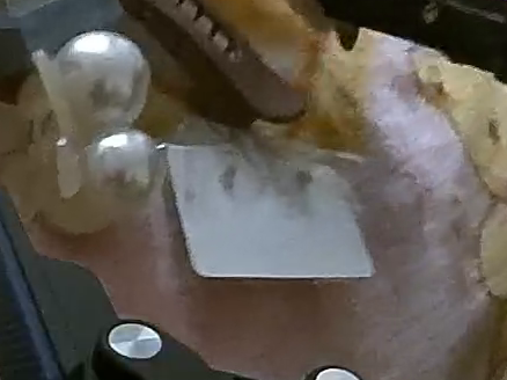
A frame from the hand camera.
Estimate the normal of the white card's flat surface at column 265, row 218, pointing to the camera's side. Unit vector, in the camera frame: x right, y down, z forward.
(0.54, -0.49, -0.69)
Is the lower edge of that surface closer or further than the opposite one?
closer
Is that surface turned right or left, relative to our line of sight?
right
